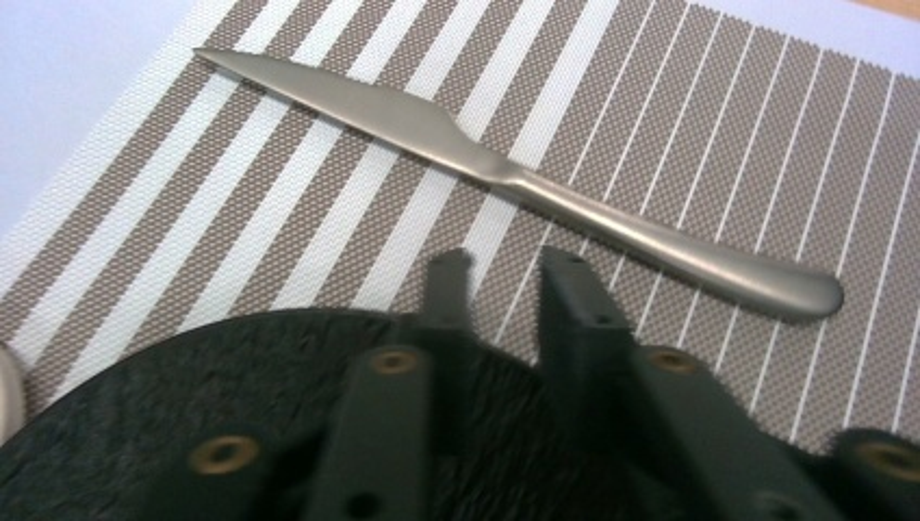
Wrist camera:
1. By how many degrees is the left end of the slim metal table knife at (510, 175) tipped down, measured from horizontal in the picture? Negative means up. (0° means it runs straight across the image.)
-24
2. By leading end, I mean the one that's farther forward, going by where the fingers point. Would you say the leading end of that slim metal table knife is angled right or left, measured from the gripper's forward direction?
left
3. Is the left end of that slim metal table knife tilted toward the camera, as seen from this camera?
no
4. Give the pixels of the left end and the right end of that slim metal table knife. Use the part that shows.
(200, 35) and (830, 321)
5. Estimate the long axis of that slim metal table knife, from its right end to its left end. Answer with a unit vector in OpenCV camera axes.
(-0.89, -0.44, 0.15)
